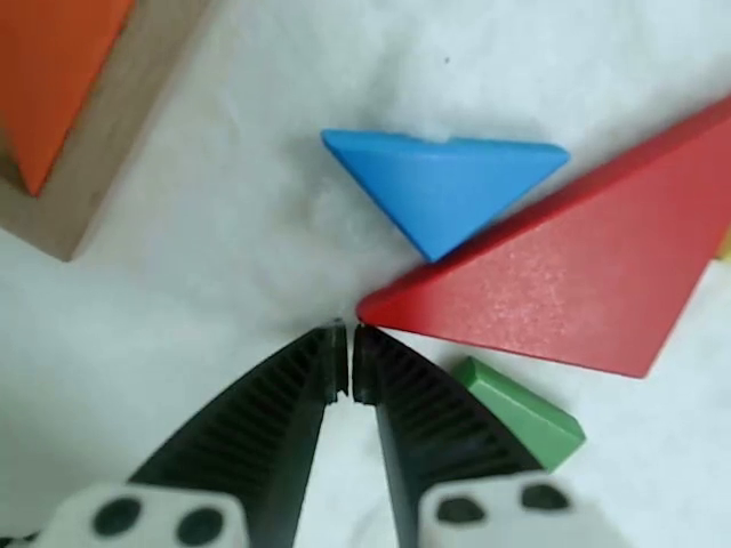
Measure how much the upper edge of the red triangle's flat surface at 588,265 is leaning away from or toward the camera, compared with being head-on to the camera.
toward by 24°
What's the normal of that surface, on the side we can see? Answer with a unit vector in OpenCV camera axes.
(0.01, 0.40, -0.92)
